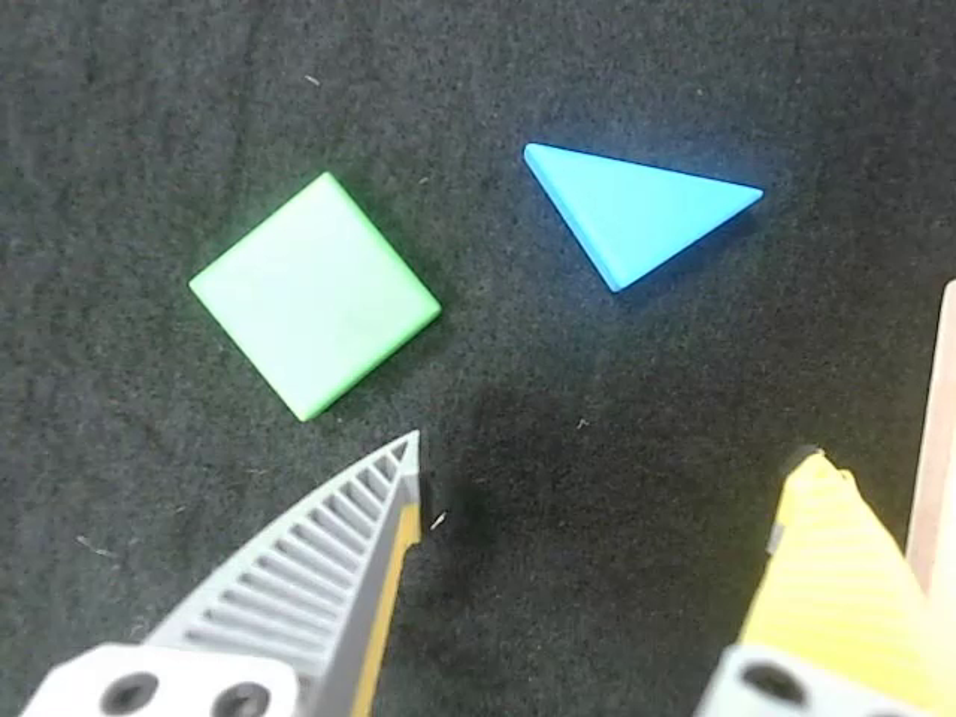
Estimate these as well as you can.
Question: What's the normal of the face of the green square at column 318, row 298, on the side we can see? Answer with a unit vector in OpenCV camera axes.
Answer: (0.04, -0.01, -1.00)

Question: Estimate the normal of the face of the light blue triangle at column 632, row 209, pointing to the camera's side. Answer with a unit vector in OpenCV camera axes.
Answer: (0.02, -0.02, -1.00)

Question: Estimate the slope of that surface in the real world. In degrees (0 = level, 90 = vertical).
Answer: 1 deg.

